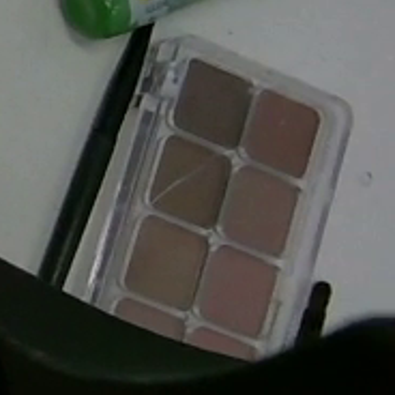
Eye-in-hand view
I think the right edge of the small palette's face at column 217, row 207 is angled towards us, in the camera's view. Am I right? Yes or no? No
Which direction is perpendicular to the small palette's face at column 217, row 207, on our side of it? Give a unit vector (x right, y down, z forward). x=0.60, y=0.04, z=-0.80
